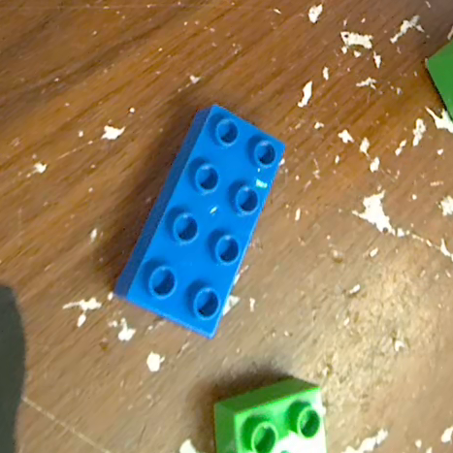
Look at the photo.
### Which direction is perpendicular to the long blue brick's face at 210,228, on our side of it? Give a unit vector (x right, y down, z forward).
[0.36, 0.00, -0.93]

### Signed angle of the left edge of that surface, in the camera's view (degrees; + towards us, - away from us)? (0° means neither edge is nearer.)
20

